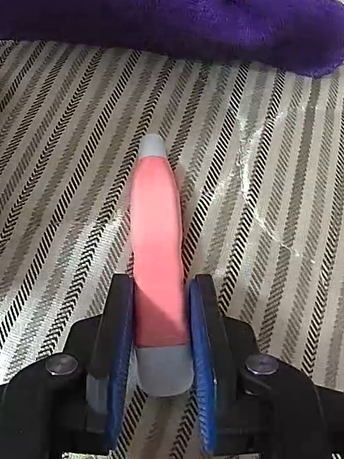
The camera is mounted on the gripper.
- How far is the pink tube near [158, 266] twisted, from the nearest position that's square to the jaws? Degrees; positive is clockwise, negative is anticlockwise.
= -4
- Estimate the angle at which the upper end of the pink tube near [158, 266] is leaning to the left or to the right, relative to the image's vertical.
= 3° left.
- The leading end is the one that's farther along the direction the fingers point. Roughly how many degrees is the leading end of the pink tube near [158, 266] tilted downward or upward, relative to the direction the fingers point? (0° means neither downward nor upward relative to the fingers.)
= 50° up.
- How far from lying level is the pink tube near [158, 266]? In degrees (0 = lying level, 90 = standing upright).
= 2°.
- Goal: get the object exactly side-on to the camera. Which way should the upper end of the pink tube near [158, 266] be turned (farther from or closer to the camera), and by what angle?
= Turn it 15° closer to the camera.
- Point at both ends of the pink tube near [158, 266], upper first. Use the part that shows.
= [152, 134] and [165, 397]
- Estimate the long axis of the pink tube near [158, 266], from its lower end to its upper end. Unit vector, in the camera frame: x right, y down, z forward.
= x=-0.06, y=-0.95, z=0.32
